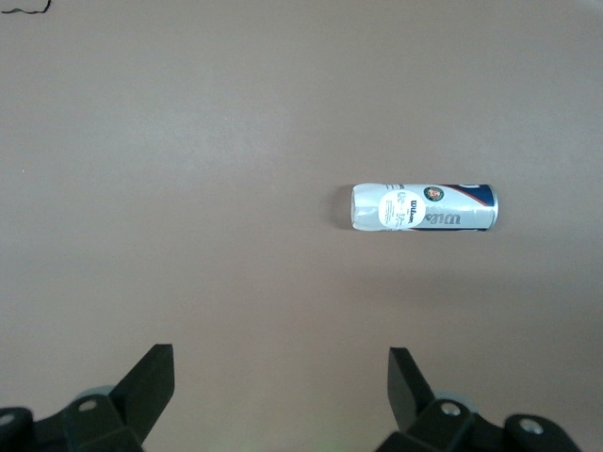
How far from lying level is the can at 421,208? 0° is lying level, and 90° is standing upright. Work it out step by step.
Ends: left 351,208; right 498,208
Axis, right to left (right, down, forward): x=-1.00, y=0.00, z=0.06
Up: x=-0.04, y=0.12, z=-0.99
Result: 1°
